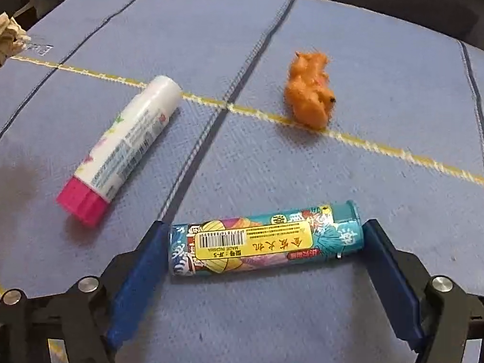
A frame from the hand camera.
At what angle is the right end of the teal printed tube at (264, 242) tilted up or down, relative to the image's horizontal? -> 8 degrees up.
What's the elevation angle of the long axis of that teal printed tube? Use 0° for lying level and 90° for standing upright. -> 1 degree.
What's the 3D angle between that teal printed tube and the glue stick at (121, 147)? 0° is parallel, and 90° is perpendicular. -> 57 degrees.
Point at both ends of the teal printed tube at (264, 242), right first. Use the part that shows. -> (362, 224) and (166, 253)
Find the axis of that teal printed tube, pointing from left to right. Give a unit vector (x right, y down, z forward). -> (0.99, -0.14, -0.03)
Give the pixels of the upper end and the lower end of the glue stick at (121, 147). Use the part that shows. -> (175, 82) and (72, 216)
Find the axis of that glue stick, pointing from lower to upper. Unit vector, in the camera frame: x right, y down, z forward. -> (0.45, -0.80, 0.40)
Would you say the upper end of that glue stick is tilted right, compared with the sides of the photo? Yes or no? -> Yes.
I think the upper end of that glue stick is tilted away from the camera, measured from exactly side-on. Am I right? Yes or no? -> Yes.
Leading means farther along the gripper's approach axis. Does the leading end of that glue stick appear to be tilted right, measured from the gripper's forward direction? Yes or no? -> Yes.
